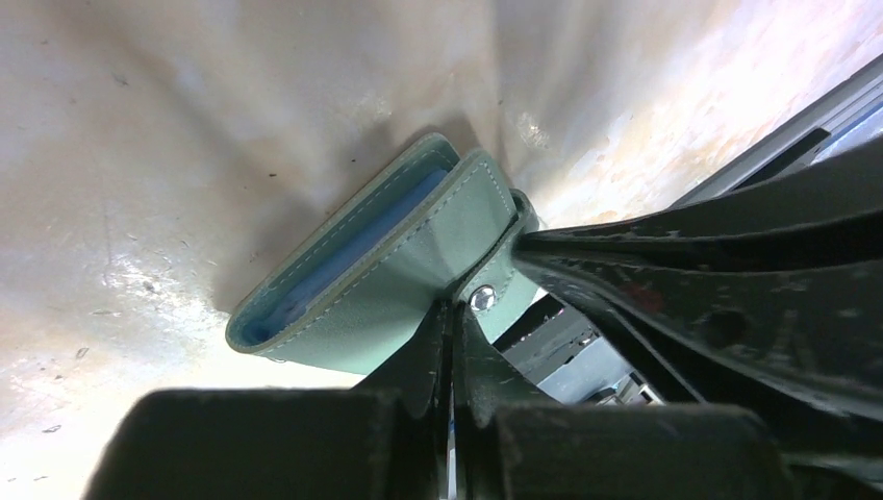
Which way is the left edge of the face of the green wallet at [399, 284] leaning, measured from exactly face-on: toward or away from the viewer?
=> toward
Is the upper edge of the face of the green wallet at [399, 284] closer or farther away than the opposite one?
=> closer
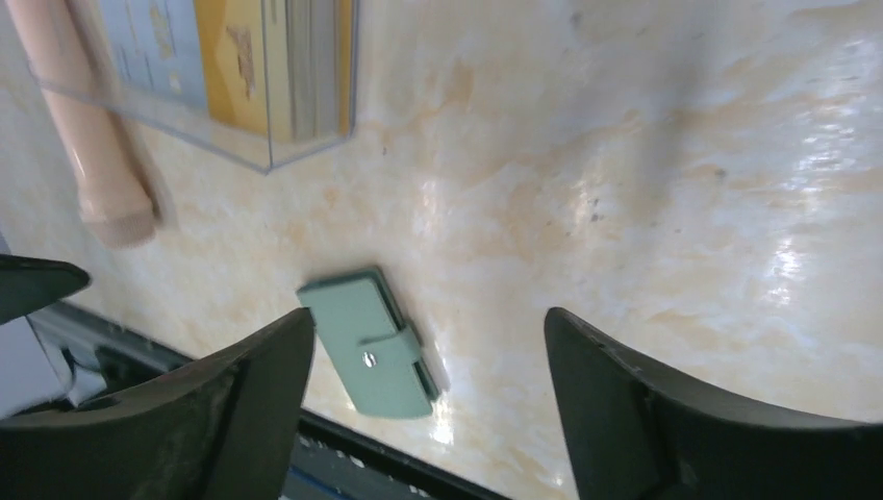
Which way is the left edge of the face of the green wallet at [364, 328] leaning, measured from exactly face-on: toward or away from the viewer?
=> away
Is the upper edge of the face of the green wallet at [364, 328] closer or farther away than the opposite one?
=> closer
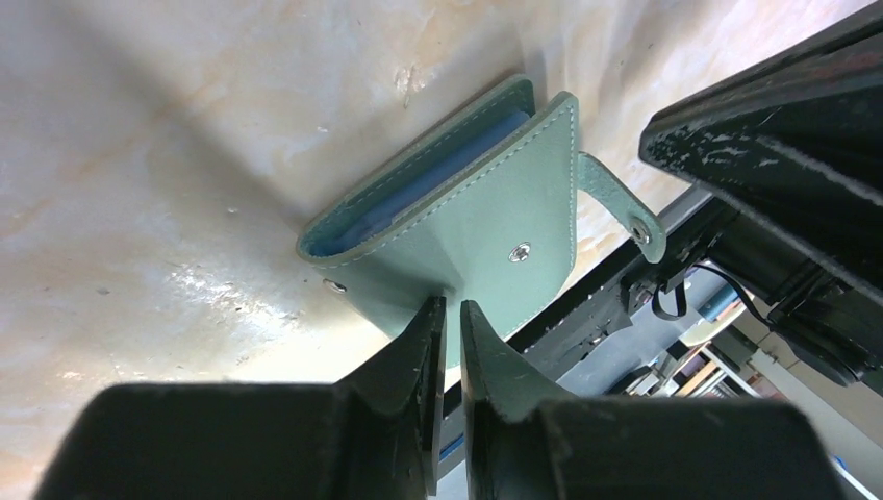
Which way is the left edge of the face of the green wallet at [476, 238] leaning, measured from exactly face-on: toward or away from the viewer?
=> toward
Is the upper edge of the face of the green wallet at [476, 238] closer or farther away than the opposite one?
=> closer
